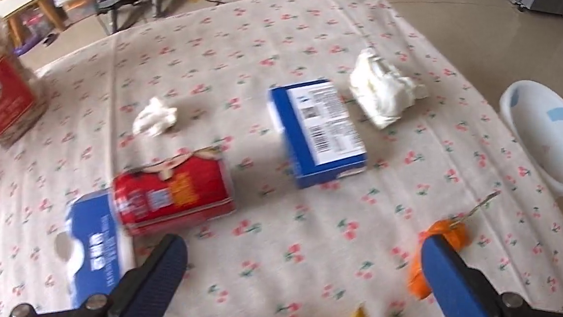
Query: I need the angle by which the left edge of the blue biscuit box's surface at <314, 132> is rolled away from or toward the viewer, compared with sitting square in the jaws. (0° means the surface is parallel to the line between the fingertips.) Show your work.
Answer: Normal (right, down, forward): (-0.01, -0.50, -0.87)
Line between the fingertips: (1.00, 0.01, -0.06)
Result: Toward by 2 degrees
